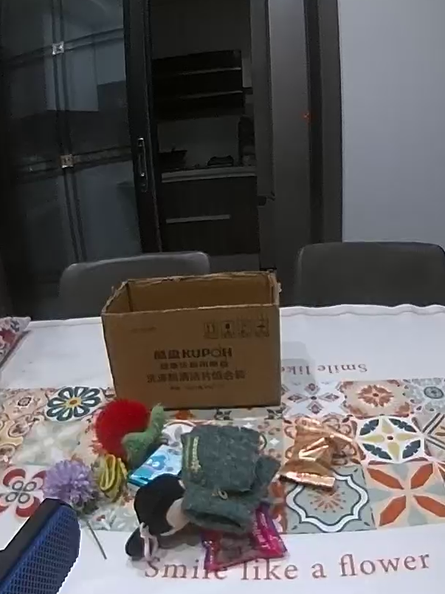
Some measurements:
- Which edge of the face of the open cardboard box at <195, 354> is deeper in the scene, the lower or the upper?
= Lower
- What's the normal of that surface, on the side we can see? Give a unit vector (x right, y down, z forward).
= [-0.06, 0.38, -0.92]
